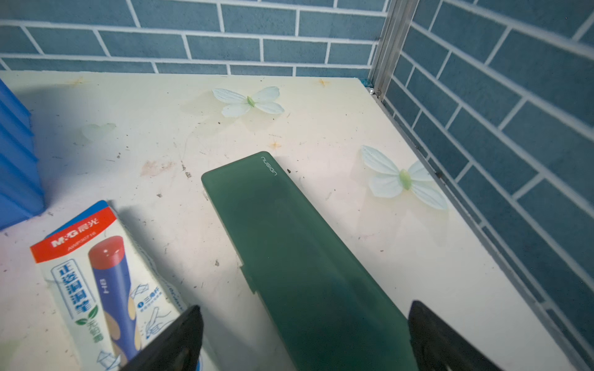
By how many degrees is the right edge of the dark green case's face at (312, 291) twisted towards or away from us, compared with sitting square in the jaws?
7 degrees away
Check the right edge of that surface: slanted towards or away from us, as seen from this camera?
away
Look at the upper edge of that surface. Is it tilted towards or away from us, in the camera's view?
away
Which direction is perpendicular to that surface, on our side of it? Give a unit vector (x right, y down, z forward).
x=0.11, y=-0.66, z=-0.74
